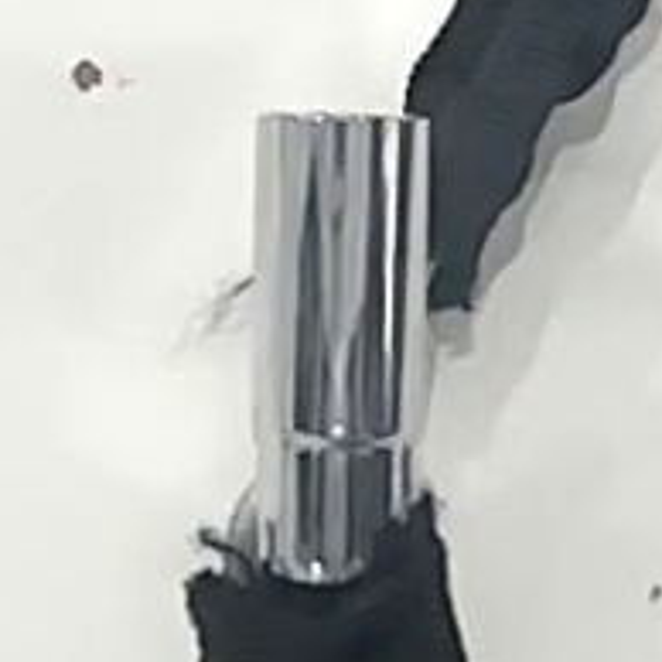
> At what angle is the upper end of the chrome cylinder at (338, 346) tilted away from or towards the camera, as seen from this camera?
4 degrees towards the camera
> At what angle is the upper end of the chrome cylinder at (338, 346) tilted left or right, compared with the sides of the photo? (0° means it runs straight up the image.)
2 degrees right
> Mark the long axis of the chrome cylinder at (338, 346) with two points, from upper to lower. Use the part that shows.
(346, 114) and (331, 583)
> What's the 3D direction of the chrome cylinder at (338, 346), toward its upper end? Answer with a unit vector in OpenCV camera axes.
x=0.03, y=-1.00, z=-0.05
